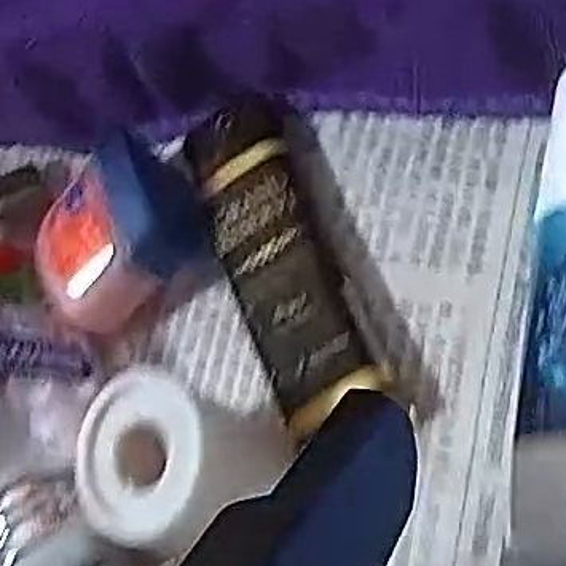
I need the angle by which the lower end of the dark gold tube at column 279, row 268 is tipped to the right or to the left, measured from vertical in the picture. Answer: To the right by 21°
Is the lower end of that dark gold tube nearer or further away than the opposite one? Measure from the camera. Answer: Nearer
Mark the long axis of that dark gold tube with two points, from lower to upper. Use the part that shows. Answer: column 344, row 422 and column 222, row 111
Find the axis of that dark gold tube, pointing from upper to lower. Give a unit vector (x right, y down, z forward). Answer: [0.31, 0.78, -0.55]
